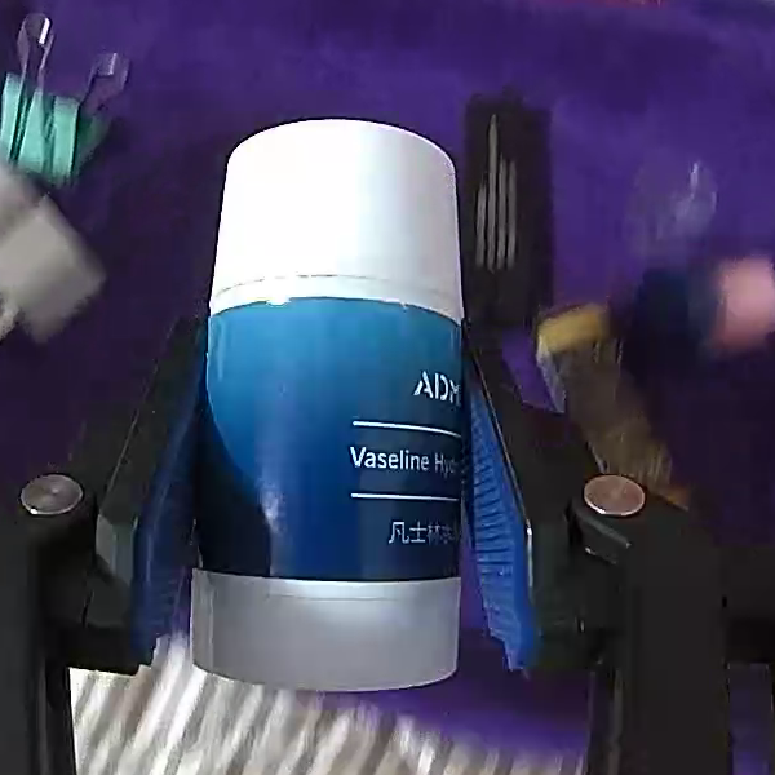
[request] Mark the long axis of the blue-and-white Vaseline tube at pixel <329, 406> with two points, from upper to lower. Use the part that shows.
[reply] <337, 120> and <321, 689>
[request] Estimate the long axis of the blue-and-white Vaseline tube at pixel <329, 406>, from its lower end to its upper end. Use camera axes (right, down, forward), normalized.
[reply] x=0.01, y=-0.99, z=0.14
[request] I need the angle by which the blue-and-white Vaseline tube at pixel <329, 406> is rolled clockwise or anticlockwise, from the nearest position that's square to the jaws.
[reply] 2° clockwise
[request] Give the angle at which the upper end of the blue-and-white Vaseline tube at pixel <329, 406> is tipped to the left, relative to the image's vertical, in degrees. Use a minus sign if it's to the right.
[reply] -2
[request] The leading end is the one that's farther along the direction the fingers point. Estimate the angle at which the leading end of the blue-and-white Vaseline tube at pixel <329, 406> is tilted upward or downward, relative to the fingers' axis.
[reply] 49° upward
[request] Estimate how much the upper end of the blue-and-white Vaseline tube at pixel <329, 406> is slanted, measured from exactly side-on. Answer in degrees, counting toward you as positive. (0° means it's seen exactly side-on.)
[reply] -7
